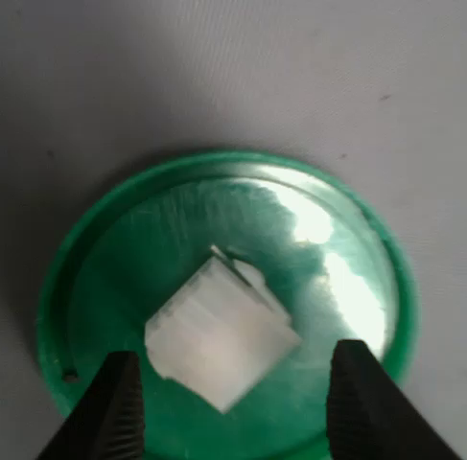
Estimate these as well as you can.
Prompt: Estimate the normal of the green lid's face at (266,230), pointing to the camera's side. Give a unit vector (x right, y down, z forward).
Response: [0.14, 0.27, -0.95]

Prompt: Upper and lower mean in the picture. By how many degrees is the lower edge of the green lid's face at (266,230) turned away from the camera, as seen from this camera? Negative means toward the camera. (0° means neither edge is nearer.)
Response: 16

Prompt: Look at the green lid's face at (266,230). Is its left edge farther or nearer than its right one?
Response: Nearer

